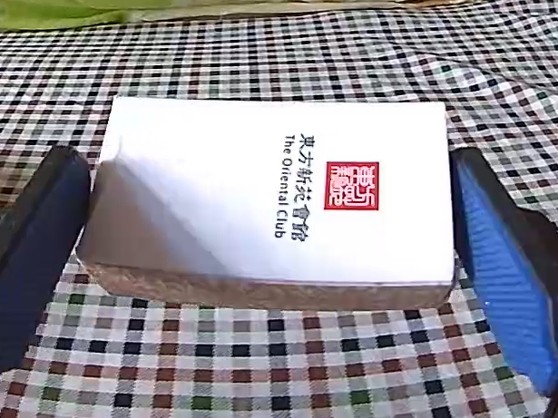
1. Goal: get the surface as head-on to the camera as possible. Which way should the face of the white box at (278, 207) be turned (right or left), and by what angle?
Turn it 5 degrees right
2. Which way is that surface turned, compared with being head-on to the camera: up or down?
Up
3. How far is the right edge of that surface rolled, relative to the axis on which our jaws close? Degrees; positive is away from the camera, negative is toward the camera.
-6
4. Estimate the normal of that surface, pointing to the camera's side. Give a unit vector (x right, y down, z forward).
x=-0.07, y=-0.34, z=-0.94
